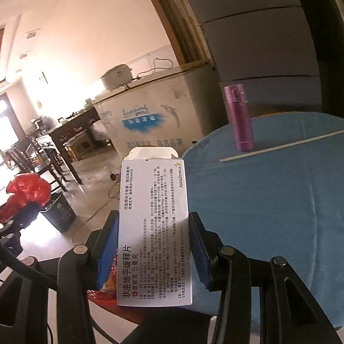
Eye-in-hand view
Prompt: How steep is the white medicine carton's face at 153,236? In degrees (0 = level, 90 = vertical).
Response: 39°

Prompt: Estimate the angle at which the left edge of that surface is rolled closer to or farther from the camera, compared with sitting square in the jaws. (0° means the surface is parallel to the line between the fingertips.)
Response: Farther from the camera by 1°

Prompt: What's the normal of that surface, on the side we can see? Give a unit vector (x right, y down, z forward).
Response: x=0.09, y=-0.42, z=-0.90

